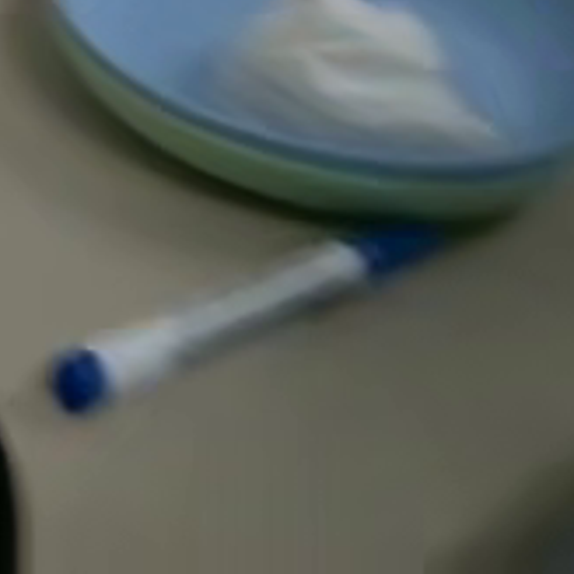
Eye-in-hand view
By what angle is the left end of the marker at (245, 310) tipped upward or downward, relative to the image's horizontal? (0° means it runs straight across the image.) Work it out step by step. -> Ends: left (53, 392); right (437, 226)
Result: 23 degrees down
